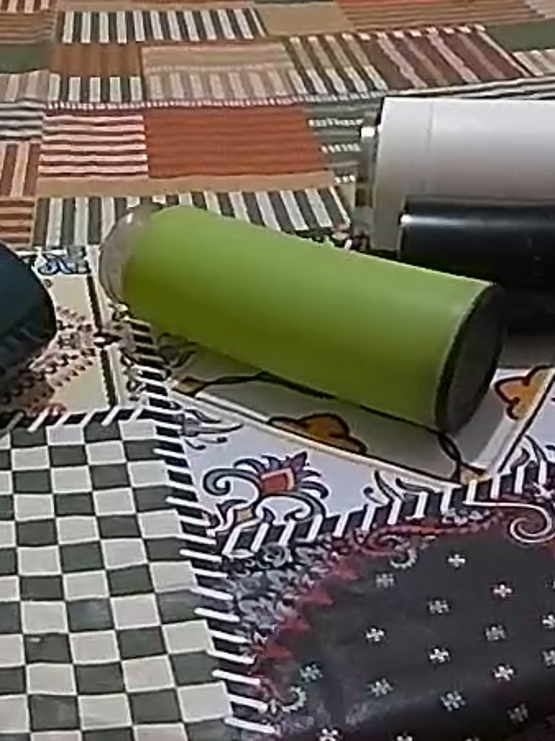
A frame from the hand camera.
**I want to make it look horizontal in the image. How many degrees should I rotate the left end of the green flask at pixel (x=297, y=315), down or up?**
Turn it down by 21 degrees.

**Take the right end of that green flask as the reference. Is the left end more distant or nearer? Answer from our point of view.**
More distant.

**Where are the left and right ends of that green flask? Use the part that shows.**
(x=107, y=235) and (x=491, y=382)

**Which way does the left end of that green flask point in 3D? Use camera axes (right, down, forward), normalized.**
(-0.82, -0.38, 0.43)

